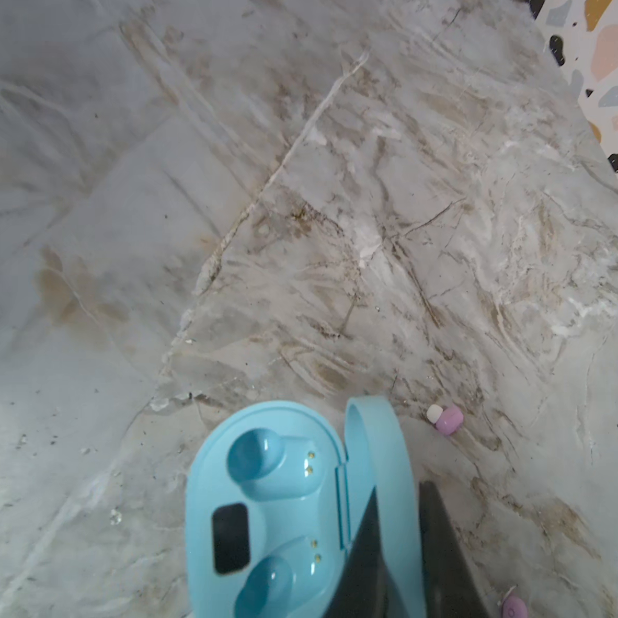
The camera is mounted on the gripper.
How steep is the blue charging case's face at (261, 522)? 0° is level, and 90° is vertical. 14°.
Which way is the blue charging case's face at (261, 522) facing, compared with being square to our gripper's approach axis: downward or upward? Up.
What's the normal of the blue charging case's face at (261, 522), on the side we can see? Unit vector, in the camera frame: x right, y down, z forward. [0.19, -0.10, -0.98]
